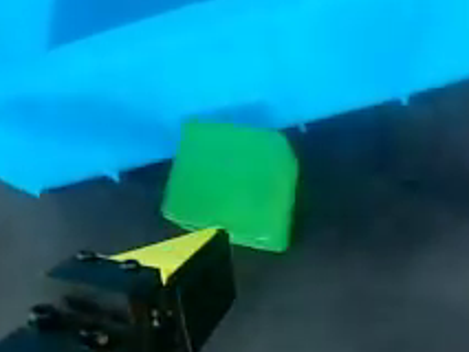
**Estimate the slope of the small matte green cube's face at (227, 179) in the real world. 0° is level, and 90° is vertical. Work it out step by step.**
Normal (right, down, forward): x=-0.26, y=-0.21, z=-0.94
Up: x=-0.29, y=-0.30, z=-0.91
Result: 5 deg

